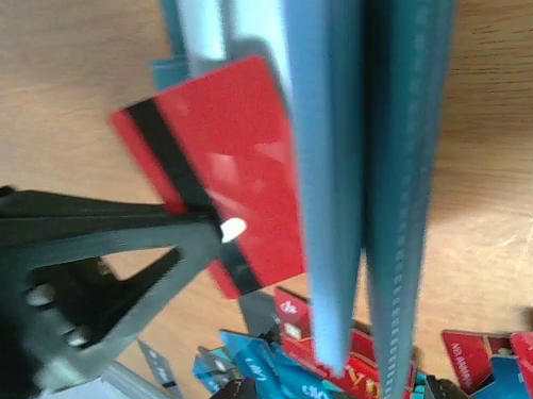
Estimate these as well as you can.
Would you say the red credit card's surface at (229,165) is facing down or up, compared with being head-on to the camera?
down

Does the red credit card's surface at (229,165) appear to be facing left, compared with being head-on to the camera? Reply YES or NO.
YES

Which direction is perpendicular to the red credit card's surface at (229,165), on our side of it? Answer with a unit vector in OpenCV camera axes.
(-0.20, 0.51, -0.84)

